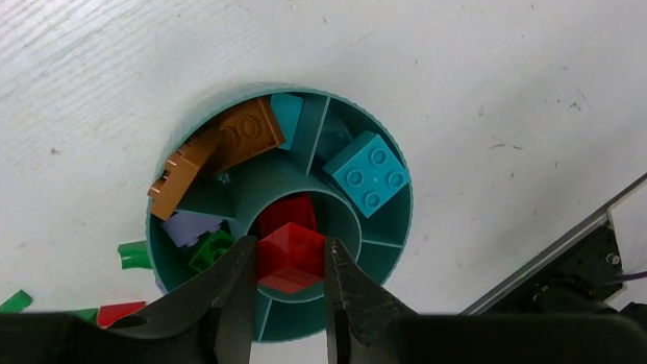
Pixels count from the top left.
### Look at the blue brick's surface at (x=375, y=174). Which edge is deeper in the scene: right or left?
The right edge.

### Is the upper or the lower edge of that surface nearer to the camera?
The upper edge.

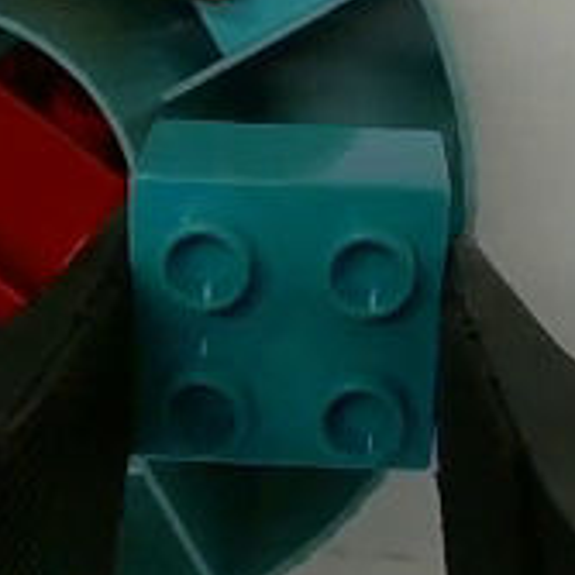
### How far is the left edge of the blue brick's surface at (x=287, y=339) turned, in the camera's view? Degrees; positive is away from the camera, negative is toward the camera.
4

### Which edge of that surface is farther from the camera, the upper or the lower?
The lower edge.

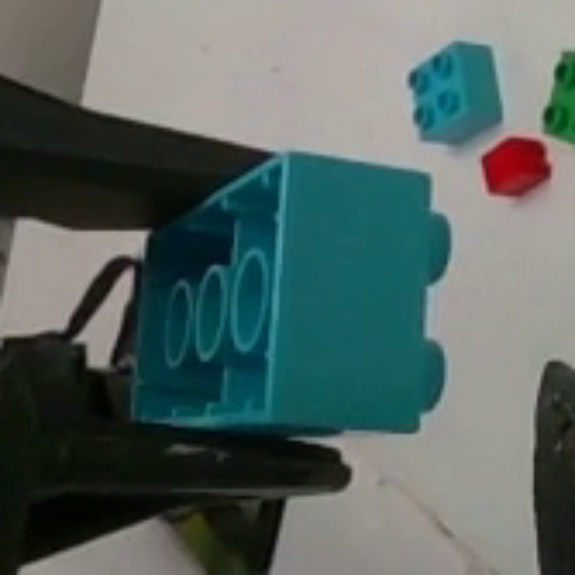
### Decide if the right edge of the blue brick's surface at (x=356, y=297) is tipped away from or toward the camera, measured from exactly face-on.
Away from the camera.

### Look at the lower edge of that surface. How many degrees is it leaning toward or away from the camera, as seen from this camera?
7° toward the camera.

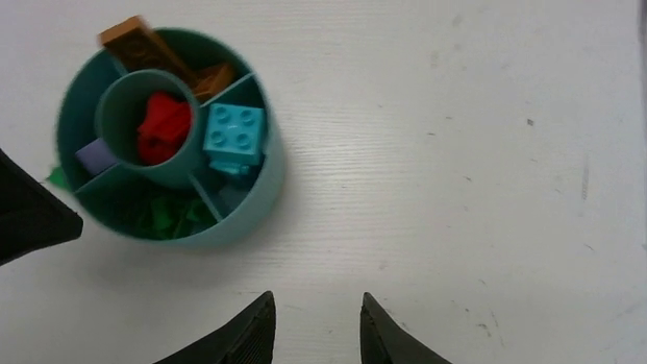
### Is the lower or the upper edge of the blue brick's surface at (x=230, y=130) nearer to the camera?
The lower edge.

